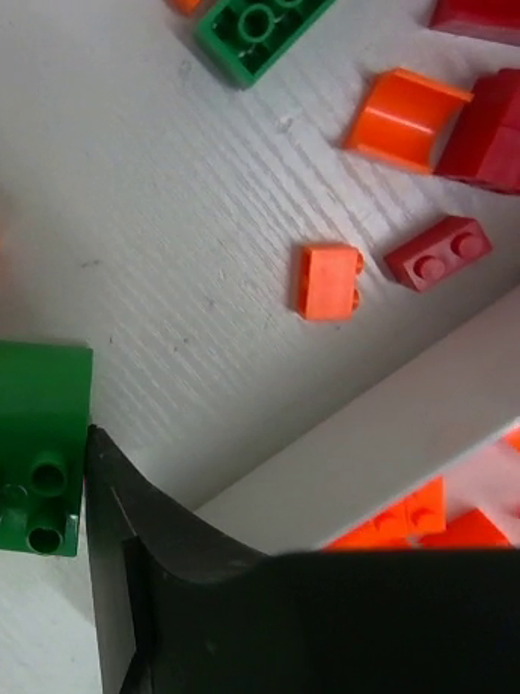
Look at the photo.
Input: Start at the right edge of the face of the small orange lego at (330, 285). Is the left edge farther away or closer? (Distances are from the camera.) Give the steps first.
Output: Normal (right, down, forward): [0.21, 0.32, -0.92]
Result: Closer
